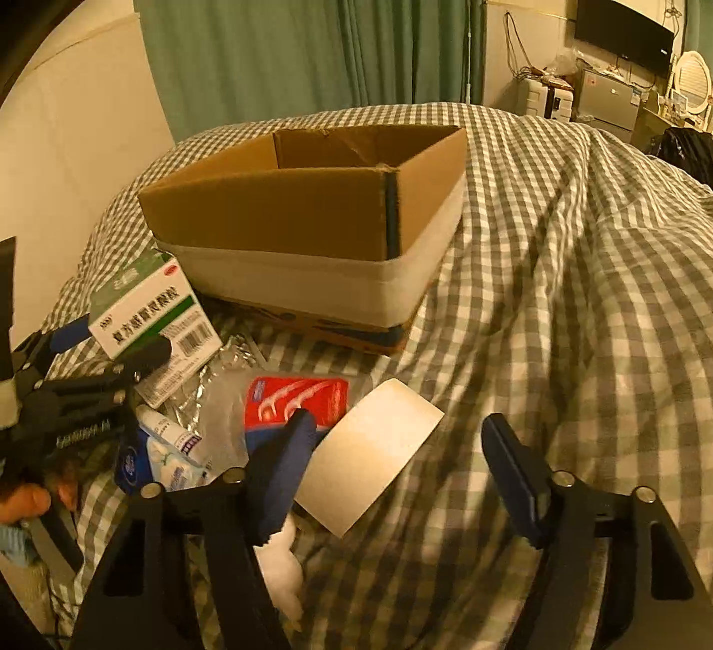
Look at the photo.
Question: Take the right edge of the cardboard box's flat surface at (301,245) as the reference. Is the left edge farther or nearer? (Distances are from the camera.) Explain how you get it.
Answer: Normal (right, down, forward): (-0.36, 0.69, -0.63)
Result: Farther.

